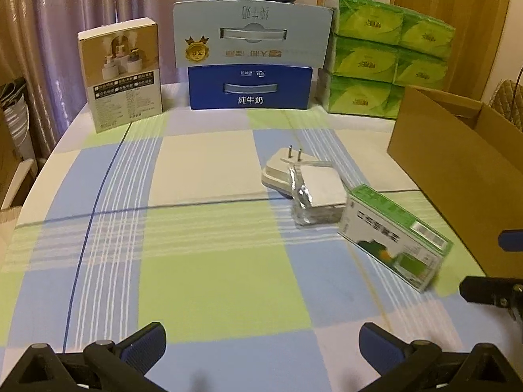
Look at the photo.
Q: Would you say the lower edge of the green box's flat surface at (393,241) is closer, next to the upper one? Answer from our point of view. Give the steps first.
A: Normal (right, down, forward): (-0.66, 0.35, -0.66)
Result: no
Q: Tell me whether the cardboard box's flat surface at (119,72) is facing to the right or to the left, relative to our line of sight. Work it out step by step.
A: Normal (right, down, forward): (0.55, 0.55, -0.63)
Result: to the right
